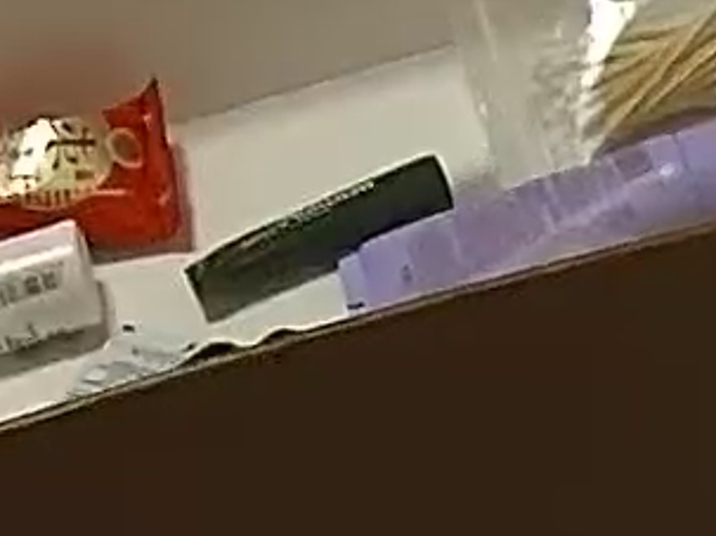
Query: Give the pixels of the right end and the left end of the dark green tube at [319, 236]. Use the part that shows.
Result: [445, 175] and [195, 299]
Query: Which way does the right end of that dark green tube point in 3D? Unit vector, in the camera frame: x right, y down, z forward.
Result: [0.90, -0.44, 0.04]
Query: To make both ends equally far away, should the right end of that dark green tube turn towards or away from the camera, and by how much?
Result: turn it towards the camera by 2°
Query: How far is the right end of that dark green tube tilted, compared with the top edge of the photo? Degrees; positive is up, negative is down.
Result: 26
